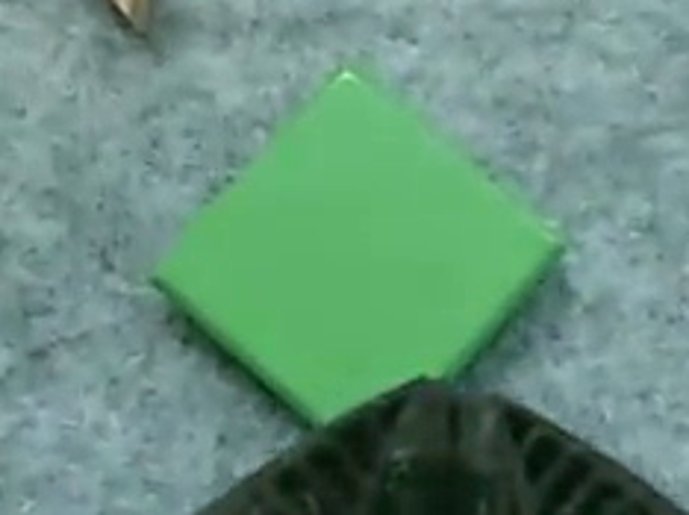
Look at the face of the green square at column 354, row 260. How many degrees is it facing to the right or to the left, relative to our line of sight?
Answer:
to the left by 7°
